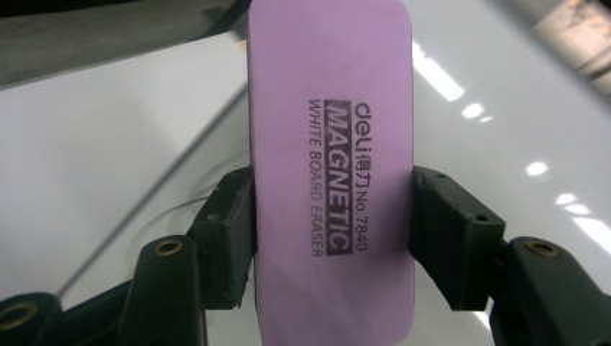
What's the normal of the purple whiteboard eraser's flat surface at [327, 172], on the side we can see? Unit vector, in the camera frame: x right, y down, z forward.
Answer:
(0.14, 0.06, -0.99)
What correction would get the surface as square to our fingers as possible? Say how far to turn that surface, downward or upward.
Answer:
Turn it 14 degrees down.
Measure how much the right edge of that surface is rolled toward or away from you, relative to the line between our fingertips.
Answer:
7 degrees away.
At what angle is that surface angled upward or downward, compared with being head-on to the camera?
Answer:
3 degrees down.
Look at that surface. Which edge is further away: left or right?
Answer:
Right.
